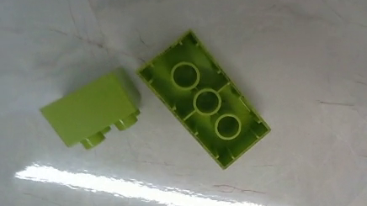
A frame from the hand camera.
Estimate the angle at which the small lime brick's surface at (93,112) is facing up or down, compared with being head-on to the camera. down by 11°
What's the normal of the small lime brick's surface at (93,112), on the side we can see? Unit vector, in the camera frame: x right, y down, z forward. [0.02, 0.17, -0.99]
